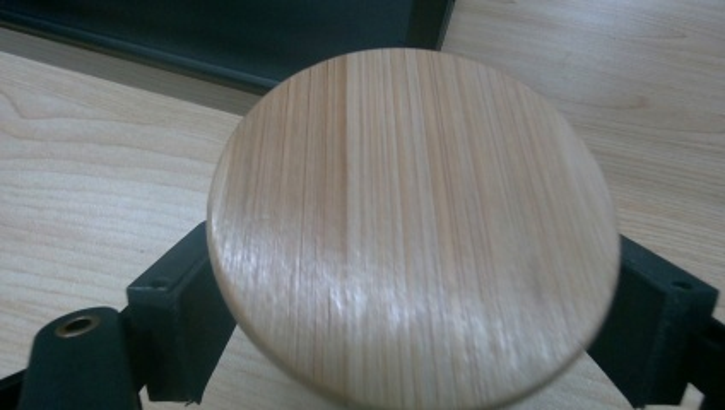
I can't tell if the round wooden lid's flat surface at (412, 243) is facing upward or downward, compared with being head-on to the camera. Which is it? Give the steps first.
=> Normal (right, down, forward): x=0.03, y=-0.45, z=-0.89
Result: up
